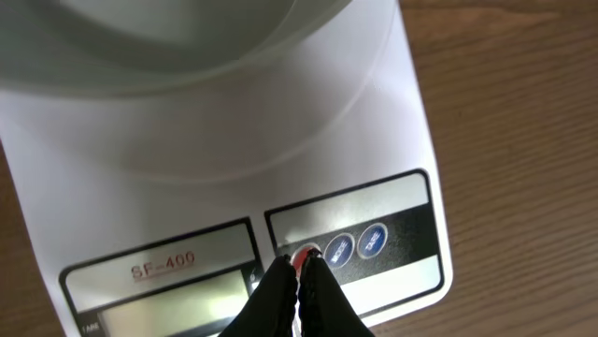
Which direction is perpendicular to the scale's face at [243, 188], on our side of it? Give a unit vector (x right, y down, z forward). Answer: x=0.17, y=0.10, z=-0.98
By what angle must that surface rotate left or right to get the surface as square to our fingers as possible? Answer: Turn it left by 11 degrees.
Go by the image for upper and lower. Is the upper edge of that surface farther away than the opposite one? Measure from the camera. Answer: No.
